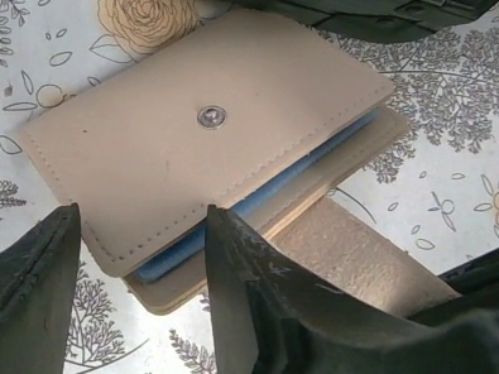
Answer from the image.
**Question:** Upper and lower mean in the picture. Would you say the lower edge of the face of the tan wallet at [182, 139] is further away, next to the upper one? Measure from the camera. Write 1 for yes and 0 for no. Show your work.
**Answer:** Normal (right, down, forward): [0.02, -0.57, -0.82]
Result: 0

